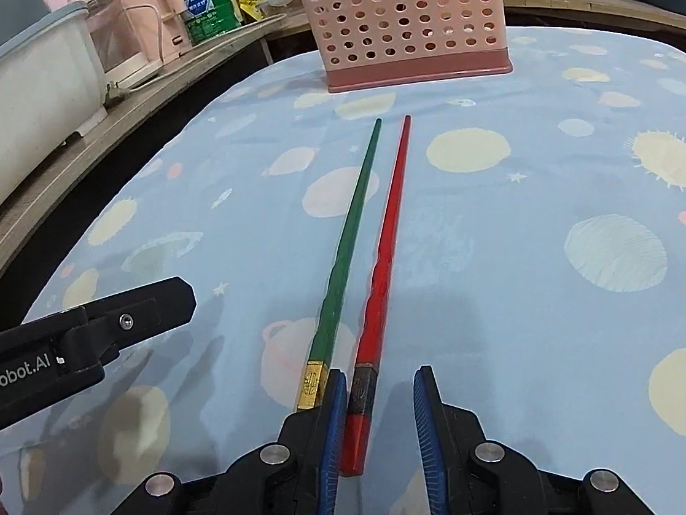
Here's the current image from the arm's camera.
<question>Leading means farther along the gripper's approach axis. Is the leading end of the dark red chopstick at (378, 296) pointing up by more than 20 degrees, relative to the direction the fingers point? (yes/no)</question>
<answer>Yes.</answer>
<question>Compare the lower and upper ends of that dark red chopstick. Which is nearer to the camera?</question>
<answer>Lower.</answer>
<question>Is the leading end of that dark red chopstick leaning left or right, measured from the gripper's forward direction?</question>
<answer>Right.</answer>
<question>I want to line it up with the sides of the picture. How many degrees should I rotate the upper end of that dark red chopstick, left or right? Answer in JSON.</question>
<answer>{"turn": "left", "degrees": 9}</answer>
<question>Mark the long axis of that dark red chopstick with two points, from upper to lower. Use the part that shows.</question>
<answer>(407, 115) and (349, 476)</answer>
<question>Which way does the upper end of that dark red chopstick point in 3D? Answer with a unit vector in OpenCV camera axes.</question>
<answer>[0.19, -0.71, 0.68]</answer>
